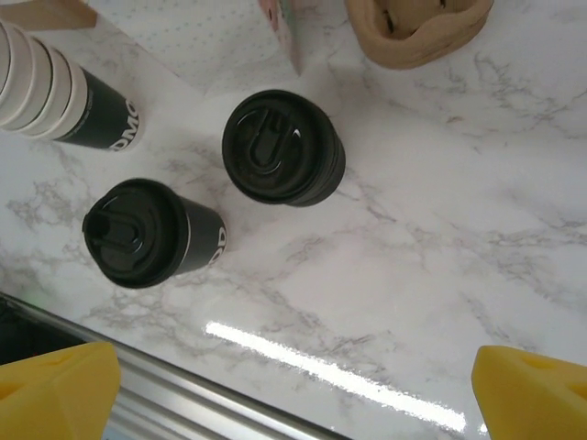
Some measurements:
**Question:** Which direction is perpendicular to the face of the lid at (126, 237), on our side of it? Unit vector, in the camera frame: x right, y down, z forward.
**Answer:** [-0.26, -0.05, -0.96]

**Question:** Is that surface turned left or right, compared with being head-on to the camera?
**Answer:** left

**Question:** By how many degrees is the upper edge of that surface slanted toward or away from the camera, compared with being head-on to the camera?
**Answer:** away by 1 deg

